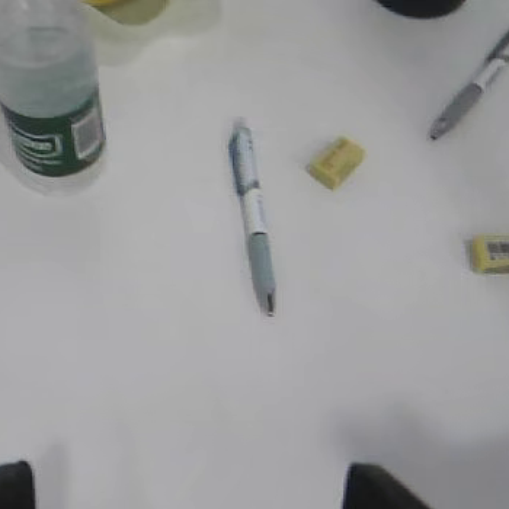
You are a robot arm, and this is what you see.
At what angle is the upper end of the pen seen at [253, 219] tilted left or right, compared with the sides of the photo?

Left by 9 deg

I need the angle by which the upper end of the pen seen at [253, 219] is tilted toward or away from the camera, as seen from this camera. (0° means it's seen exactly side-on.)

Away by 33 deg

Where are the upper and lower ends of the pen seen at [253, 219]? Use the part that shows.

[237, 120] and [269, 315]

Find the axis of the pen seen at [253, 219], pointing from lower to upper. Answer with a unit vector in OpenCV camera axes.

x=-0.15, y=-0.86, z=0.49

